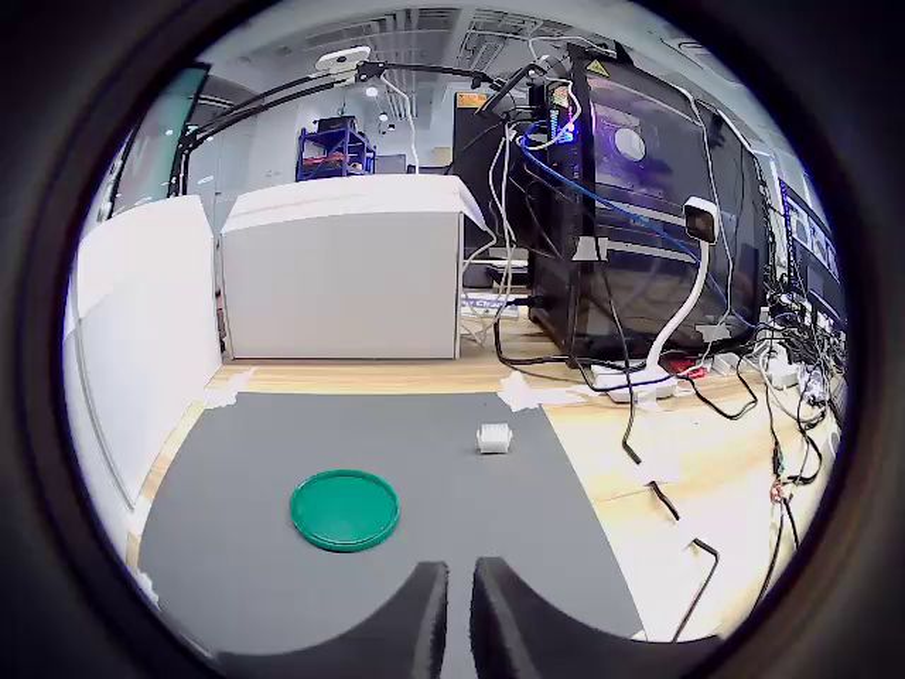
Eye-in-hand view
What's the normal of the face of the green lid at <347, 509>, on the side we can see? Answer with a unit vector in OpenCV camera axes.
(0.02, -0.93, -0.36)

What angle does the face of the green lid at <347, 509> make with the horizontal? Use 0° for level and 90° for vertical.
0°

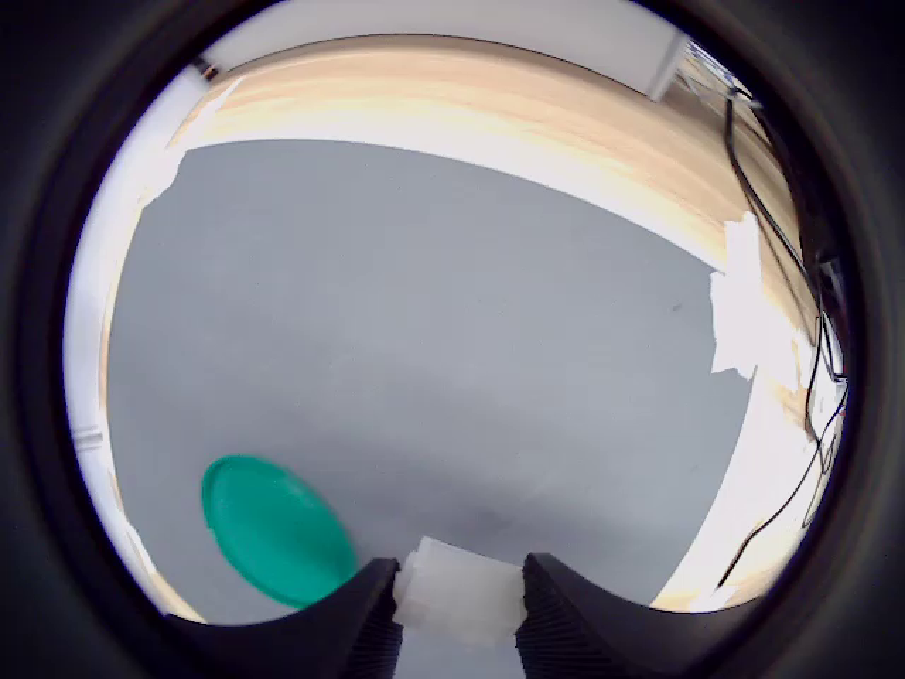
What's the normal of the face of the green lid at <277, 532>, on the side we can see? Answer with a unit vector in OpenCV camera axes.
(-0.08, -0.04, -1.00)

